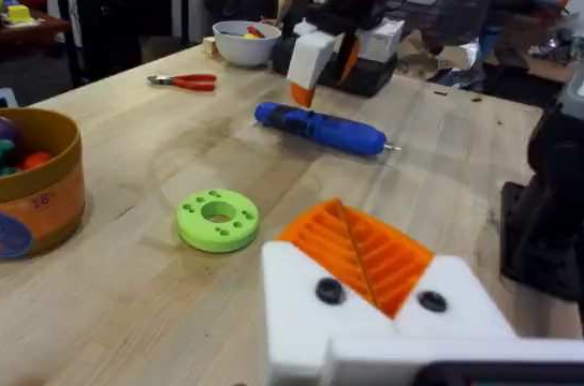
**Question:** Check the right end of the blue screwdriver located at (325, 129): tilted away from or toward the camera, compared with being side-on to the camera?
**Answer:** Toward the camera.

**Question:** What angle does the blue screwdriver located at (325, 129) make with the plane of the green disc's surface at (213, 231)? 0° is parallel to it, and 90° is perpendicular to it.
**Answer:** 1°.

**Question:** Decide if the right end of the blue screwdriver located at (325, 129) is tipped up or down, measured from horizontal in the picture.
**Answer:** Down.

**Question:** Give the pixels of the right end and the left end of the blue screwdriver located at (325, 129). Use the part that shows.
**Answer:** (399, 151) and (255, 108)

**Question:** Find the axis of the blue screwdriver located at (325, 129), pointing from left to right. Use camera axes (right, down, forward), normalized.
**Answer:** [0.89, 0.34, -0.29]

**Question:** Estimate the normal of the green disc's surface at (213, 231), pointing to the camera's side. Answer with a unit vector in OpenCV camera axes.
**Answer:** [0.15, -0.80, -0.58]

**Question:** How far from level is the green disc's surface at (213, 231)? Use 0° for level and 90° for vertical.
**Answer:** 1°.

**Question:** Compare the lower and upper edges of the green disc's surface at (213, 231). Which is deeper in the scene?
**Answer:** The upper edge.

